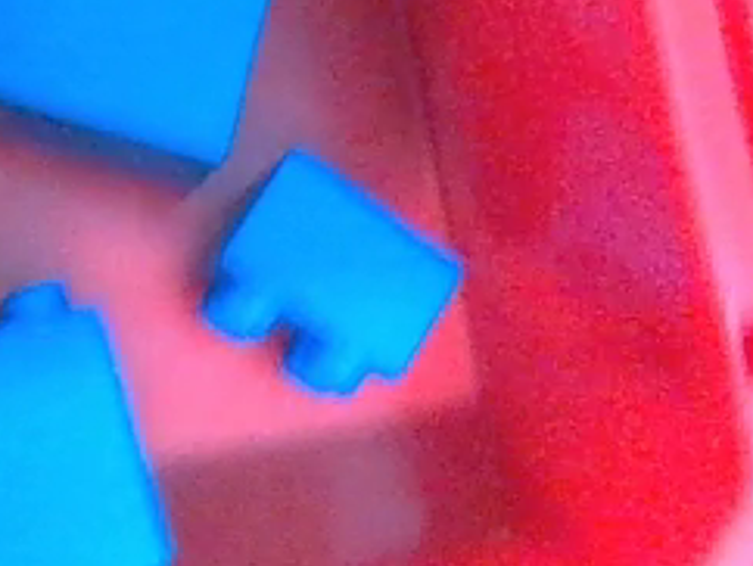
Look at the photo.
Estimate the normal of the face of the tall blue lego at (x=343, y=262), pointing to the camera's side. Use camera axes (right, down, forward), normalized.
x=0.23, y=-0.08, z=-0.97

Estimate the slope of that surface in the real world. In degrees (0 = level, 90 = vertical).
4°.

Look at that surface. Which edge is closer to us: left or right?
Left.

